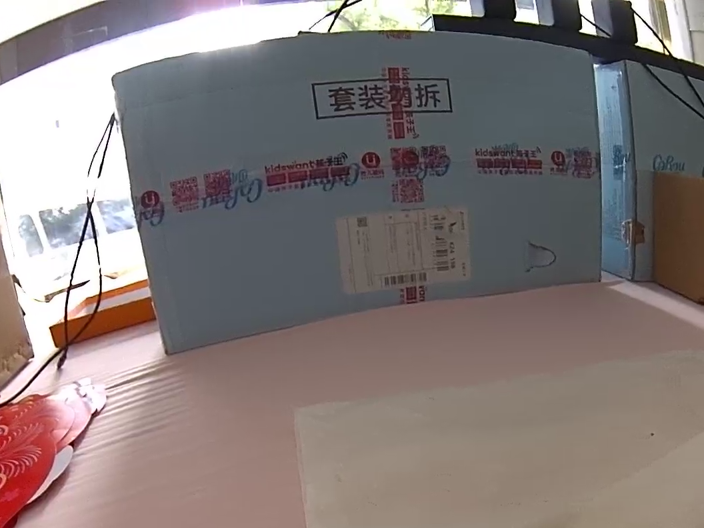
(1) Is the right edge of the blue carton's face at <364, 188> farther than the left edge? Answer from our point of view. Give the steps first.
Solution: Normal (right, down, forward): (0.21, 0.12, -0.97)
Result: Yes.
